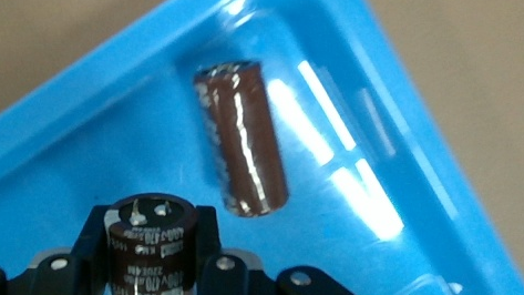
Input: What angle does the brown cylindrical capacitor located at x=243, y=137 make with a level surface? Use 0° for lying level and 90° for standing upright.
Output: 1°
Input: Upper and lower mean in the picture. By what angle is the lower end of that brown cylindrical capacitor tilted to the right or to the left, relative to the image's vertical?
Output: right by 10°
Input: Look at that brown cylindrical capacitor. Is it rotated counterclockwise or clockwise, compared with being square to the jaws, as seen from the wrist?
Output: CCW
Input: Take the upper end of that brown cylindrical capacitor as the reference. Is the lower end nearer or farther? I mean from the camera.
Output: farther
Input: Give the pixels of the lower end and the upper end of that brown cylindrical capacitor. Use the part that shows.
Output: x=257, y=216 and x=229, y=62
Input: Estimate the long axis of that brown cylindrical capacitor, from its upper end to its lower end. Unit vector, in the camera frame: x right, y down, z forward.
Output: [0.14, 0.93, 0.34]
